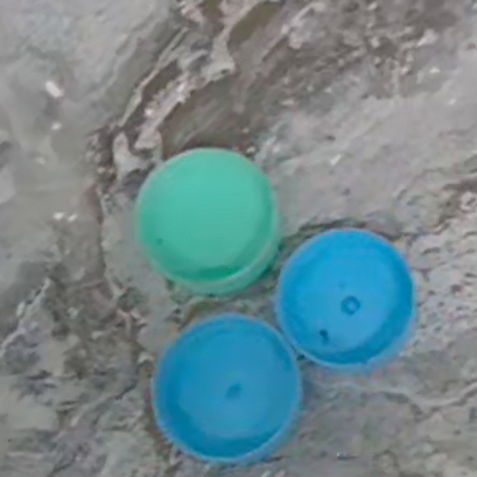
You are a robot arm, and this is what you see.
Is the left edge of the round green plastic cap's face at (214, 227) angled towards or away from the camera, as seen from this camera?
away from the camera
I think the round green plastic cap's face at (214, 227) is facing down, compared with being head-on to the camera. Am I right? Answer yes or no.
no
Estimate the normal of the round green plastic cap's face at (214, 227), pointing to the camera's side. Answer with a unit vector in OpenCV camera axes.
x=-0.22, y=-0.29, z=-0.93
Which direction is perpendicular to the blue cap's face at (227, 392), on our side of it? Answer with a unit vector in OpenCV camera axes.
x=-0.16, y=-0.26, z=-0.95
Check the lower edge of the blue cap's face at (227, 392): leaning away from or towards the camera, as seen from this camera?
towards the camera
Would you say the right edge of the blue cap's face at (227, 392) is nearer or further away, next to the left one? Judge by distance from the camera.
nearer
